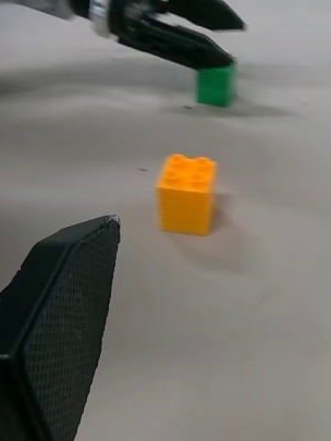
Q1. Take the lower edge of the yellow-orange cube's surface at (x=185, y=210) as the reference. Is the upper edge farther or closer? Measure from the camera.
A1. closer

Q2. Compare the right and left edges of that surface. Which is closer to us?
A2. right

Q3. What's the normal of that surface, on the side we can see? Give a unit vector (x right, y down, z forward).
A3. x=-0.21, y=0.70, z=-0.68

